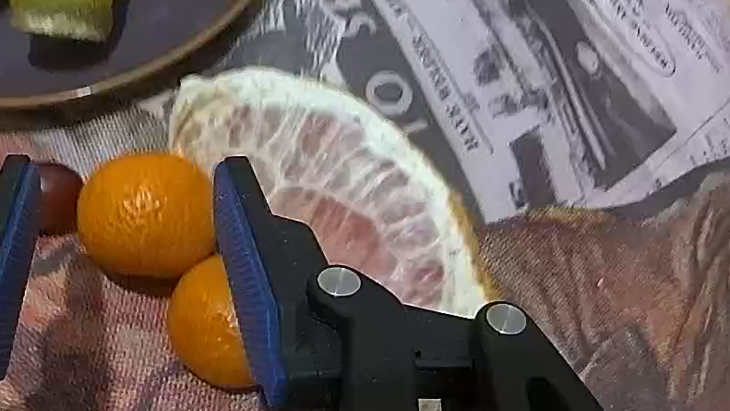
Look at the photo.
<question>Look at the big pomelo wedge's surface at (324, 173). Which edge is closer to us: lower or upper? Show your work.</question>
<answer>Normal (right, down, forward): x=-0.07, y=-0.21, z=-0.98
Result: Lower.</answer>
